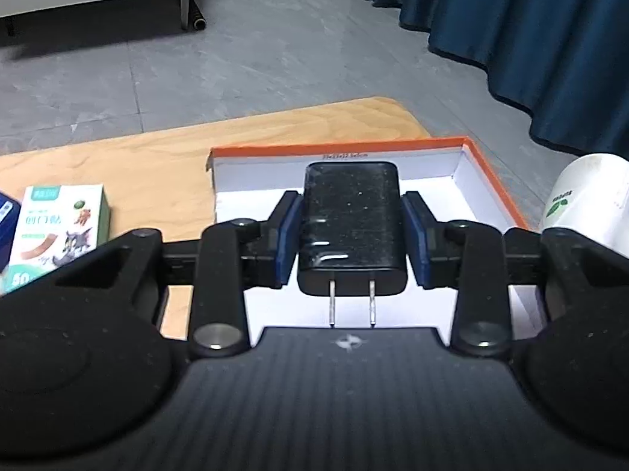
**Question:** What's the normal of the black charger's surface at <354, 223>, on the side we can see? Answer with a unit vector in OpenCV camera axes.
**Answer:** (-0.09, -0.62, -0.78)

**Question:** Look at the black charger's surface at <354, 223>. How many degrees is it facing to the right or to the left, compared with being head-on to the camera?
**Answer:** Left by 2 degrees

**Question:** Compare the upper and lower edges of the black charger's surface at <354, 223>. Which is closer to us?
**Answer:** Lower

